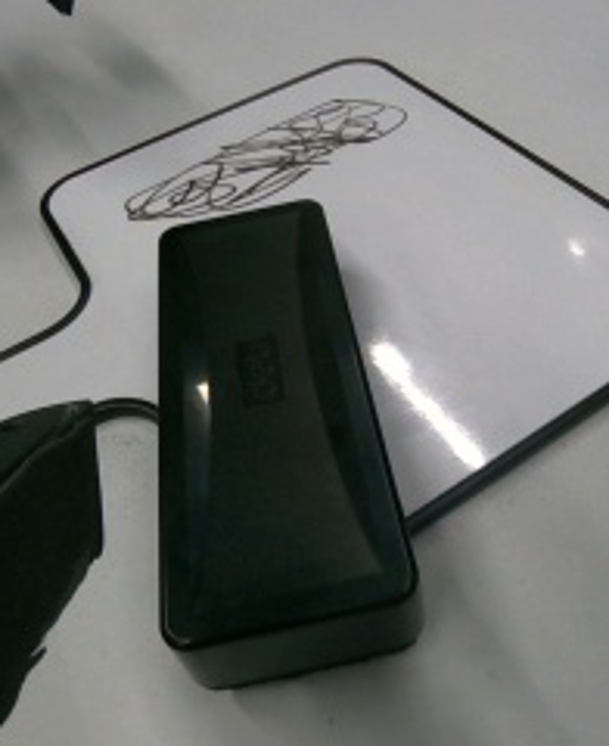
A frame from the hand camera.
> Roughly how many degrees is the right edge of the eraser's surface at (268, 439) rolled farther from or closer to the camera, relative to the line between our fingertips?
6 degrees closer to the camera
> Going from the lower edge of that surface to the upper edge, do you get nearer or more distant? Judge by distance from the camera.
More distant
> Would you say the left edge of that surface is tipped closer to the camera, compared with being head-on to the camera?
No
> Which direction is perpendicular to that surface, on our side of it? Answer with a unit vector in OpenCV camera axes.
(-0.16, -0.62, -0.77)
